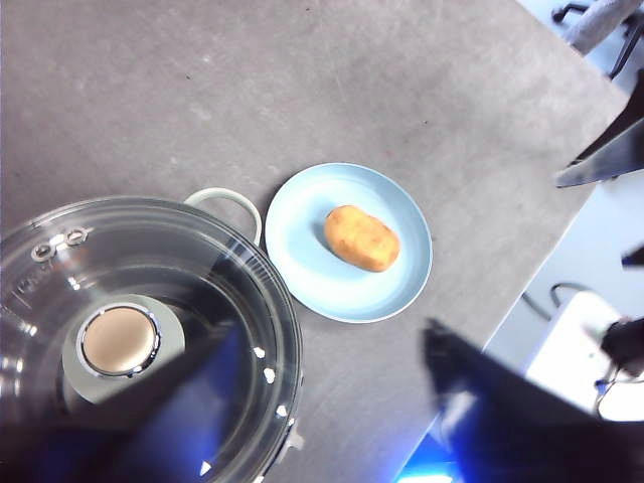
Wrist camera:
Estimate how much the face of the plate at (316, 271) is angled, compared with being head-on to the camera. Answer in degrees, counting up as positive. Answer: 20
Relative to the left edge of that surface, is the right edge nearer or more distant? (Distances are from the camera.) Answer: More distant.
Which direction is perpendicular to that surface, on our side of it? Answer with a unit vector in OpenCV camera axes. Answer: (0.22, -0.39, -0.89)
